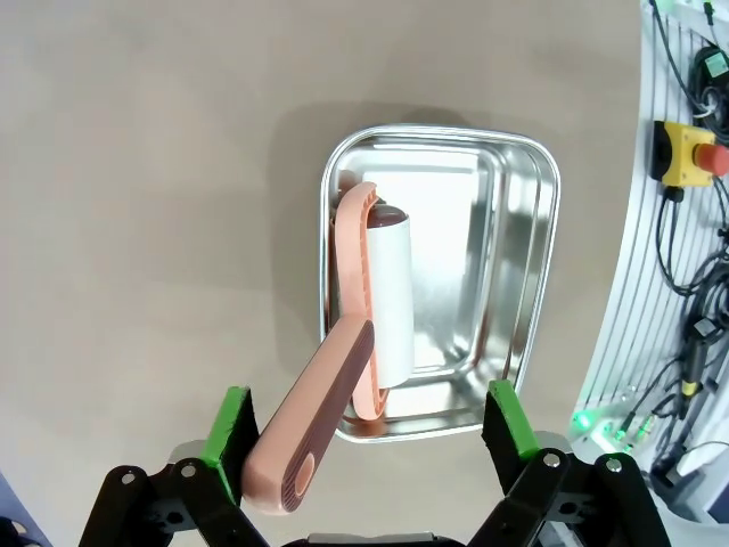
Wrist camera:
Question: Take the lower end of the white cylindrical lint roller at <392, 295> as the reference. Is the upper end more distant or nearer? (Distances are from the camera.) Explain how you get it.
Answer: Ends: upper <386, 204>; lower <396, 387>
Axis, lower to upper (right, down, forward): [-0.08, -0.92, -0.38]
Result: Nearer.

